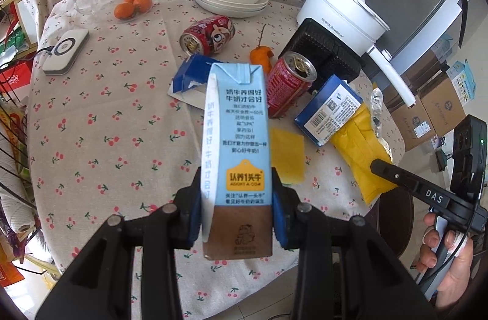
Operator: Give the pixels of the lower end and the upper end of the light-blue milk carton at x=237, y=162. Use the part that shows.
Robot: x=237, y=260 and x=236, y=62
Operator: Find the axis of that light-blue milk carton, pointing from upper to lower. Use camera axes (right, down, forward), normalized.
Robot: [0.01, 0.99, -0.15]
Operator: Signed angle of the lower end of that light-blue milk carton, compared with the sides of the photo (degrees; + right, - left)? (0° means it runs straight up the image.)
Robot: 0
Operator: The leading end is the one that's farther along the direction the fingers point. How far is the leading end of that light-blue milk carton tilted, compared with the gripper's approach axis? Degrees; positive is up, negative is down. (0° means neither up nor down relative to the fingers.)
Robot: 56
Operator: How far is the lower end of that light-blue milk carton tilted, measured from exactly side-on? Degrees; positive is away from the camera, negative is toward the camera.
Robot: -11
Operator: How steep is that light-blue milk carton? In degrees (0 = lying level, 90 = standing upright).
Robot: 8 degrees.
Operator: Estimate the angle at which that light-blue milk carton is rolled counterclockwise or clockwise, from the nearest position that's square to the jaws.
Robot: 0 degrees.
